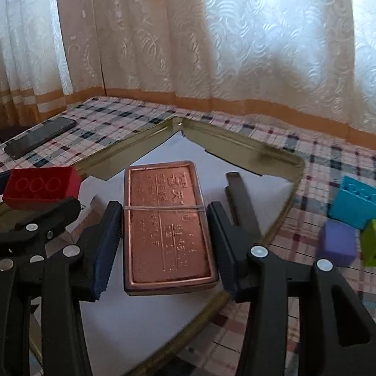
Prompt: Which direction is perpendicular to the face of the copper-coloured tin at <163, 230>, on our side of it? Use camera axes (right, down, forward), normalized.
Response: (0.02, -0.56, -0.83)

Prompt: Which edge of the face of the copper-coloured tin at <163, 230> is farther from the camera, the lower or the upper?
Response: The upper edge

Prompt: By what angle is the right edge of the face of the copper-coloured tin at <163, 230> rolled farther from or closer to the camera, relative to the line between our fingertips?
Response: 4 deg closer to the camera

